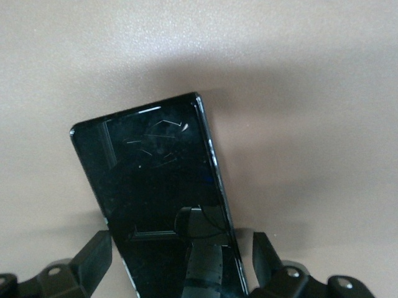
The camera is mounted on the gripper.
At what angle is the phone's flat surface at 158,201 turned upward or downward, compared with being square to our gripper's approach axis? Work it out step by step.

Normal (right, down, forward): [-0.07, 0.29, -0.96]
Fingers: [0.00, -0.11, 0.99]
Result: Downward by 10 deg

